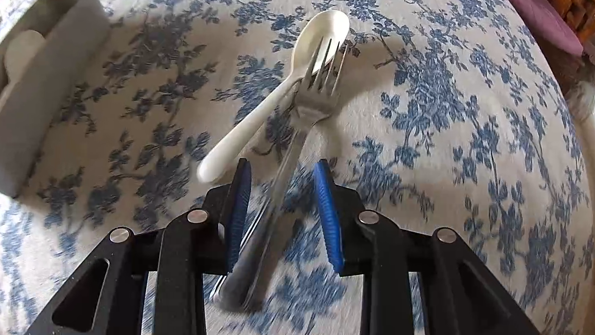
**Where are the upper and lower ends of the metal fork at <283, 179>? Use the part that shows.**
<336, 43> and <225, 309>

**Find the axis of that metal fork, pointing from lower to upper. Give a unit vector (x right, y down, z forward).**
(0.34, -0.88, 0.35)

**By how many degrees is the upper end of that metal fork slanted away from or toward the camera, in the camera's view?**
23 degrees away from the camera

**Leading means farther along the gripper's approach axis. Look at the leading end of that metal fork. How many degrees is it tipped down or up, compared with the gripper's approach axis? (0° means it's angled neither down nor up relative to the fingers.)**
41 degrees up

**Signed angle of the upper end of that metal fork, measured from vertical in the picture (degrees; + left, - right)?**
-23

